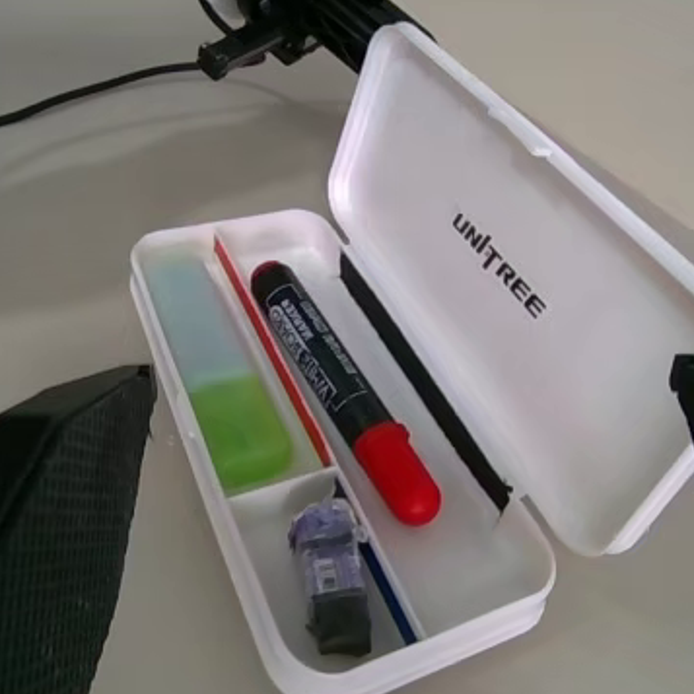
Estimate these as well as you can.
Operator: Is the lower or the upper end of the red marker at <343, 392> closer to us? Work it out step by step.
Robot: Ends: upper <258, 267>; lower <430, 520>
Axis, lower to upper (right, down, forward): [-0.47, -0.65, 0.60]
Result: lower
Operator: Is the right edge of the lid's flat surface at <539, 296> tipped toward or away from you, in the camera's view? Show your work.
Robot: Normal (right, down, forward): [-0.89, 0.07, -0.46]
Result: toward
